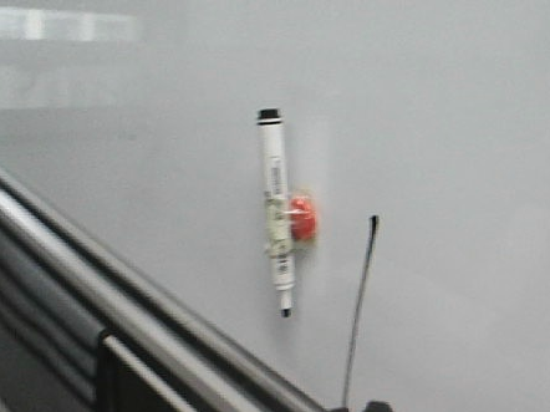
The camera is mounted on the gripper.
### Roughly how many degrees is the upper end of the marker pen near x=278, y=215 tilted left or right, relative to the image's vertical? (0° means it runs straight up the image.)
left by 4°

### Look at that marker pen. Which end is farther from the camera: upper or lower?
the lower end

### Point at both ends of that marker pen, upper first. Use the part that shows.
x=270, y=108 and x=285, y=316

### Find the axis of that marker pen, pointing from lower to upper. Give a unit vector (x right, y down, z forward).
(-0.06, -0.97, -0.24)

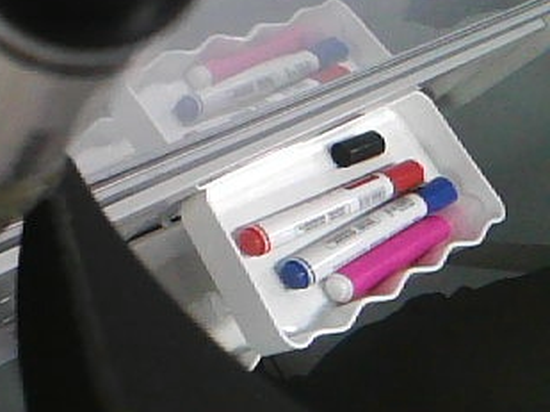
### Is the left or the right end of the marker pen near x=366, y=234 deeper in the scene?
the right end

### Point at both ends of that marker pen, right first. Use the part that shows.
x=454, y=185 and x=282, y=281

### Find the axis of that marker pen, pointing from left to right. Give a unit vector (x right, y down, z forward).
(0.64, -0.34, 0.69)

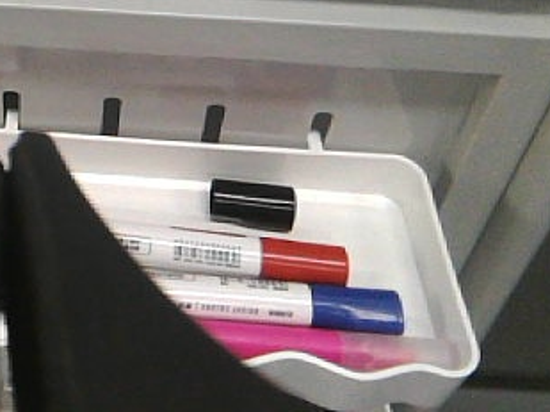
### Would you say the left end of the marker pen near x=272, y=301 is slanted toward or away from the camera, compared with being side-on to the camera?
toward the camera

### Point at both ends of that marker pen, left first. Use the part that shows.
x=151, y=289 and x=402, y=314

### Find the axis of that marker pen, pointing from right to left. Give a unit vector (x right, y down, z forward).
(-0.98, -0.05, -0.21)

